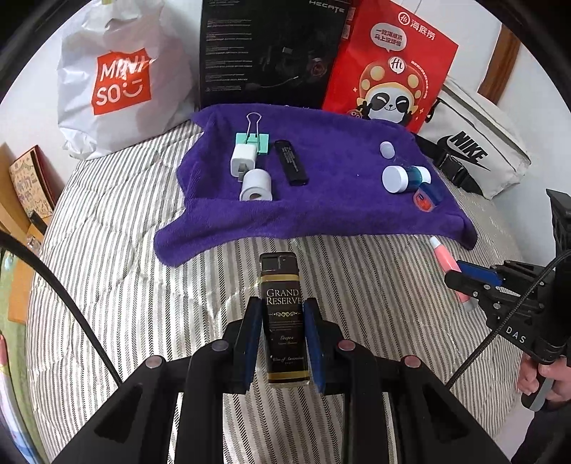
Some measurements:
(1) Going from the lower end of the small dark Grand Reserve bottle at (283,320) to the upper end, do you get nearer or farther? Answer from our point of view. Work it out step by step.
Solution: Ends: upper (279,252); lower (288,387)
Axis, lower to upper (right, down, forward): [-0.07, -0.86, 0.51]
Result: Farther
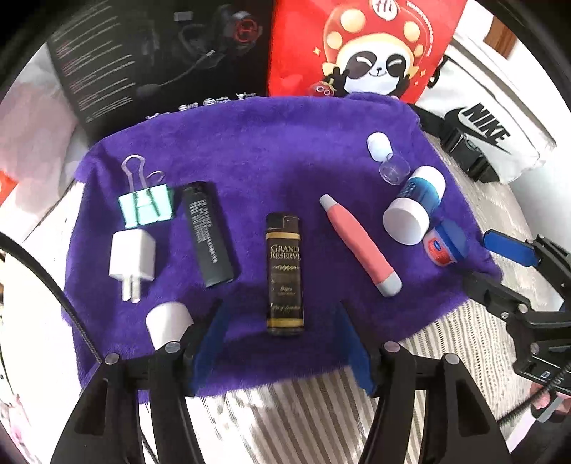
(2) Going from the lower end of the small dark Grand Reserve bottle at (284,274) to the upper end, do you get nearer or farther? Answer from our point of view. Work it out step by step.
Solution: Ends: upper (284,212); lower (284,335)
Axis, lower to upper (right, down, forward): [0.00, -0.91, 0.41]
Result: Farther
